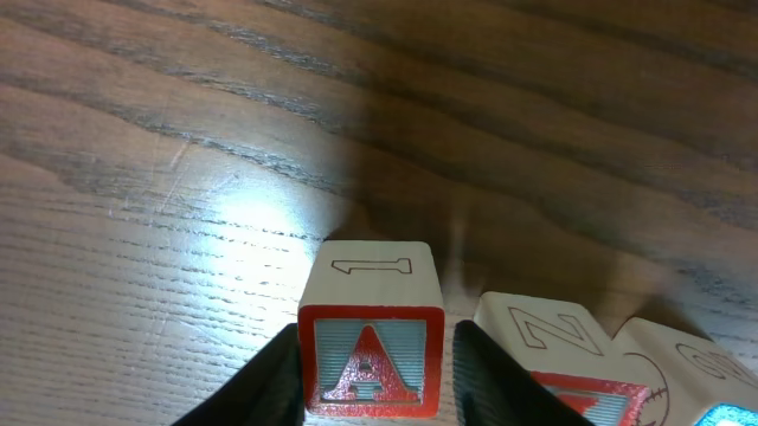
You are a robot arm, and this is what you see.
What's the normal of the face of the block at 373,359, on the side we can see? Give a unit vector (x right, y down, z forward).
x=0.04, y=0.30, z=-0.95

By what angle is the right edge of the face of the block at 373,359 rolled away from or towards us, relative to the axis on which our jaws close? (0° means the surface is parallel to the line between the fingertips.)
2 deg away from us

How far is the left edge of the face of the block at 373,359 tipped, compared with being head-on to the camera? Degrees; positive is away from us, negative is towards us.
-2

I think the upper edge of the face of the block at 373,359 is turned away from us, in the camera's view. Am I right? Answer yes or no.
no

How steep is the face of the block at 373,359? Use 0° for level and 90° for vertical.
4 deg

